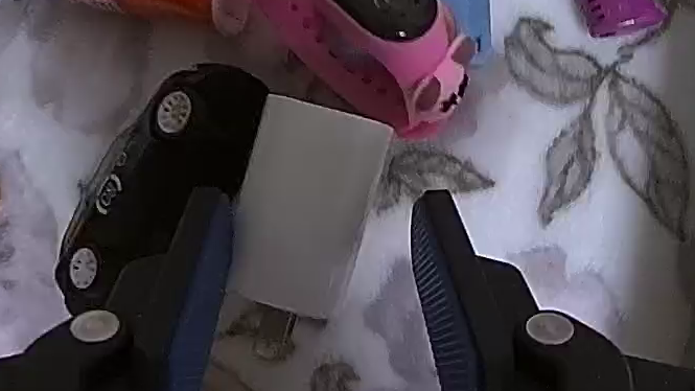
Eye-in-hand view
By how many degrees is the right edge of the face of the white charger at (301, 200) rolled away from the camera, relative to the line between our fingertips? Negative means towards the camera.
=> -4
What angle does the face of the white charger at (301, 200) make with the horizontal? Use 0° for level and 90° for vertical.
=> 11°
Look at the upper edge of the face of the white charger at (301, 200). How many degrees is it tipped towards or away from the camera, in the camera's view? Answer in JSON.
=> {"direction": "towards", "degrees": 6}
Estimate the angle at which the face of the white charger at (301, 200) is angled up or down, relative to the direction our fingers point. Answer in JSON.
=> {"direction": "up", "degrees": 24}
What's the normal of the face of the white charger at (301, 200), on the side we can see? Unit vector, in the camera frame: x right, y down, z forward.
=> x=-0.01, y=0.09, z=-1.00
